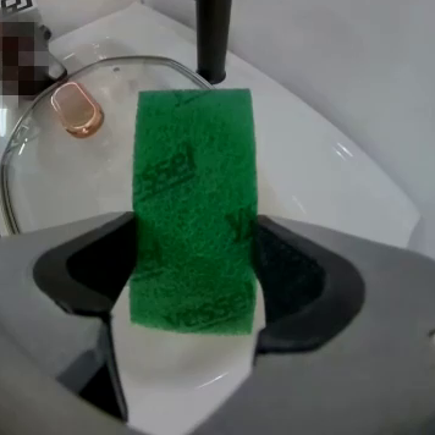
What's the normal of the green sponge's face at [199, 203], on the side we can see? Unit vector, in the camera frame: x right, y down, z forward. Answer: [0.06, 0.21, -0.98]
